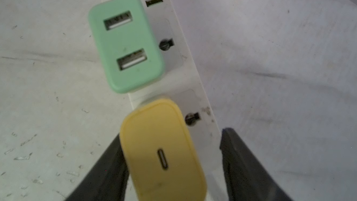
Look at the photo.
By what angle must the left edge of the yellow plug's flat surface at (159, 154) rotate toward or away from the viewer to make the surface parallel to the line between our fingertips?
Turn it away from the viewer by 6°.
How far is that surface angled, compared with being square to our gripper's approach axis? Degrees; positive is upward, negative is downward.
41
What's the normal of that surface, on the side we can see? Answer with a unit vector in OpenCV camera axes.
(0.11, 0.06, -0.99)
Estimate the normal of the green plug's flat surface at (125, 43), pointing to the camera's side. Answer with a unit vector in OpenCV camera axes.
(0.14, 0.06, -0.99)
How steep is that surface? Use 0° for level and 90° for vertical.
2°.
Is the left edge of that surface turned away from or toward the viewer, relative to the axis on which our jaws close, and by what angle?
Toward the viewer by 7°.
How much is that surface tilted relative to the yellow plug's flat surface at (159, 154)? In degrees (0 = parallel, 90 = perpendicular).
2°.
